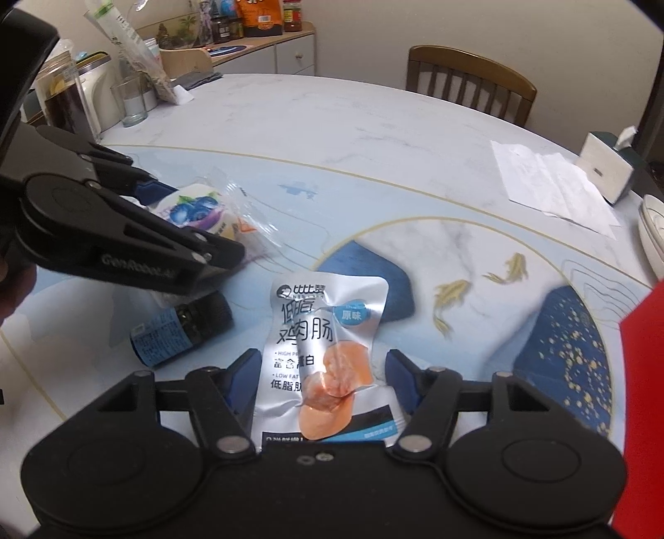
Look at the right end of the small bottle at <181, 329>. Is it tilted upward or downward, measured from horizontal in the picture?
Upward.

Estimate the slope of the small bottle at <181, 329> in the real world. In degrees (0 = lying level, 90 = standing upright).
5 degrees.

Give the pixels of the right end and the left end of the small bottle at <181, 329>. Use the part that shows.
<229, 307> and <134, 352>

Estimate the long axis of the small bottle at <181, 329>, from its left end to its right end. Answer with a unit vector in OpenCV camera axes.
x=0.81, y=-0.38, z=0.44

